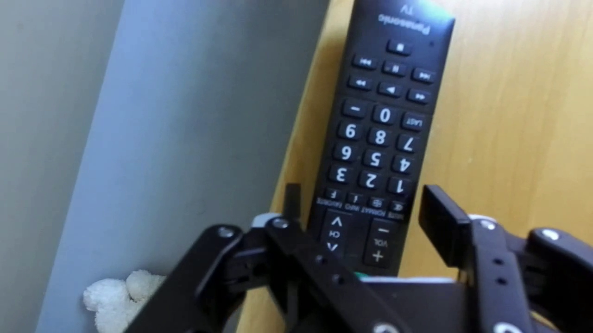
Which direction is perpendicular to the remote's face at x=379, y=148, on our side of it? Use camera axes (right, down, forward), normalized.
(0.06, 0.04, -1.00)
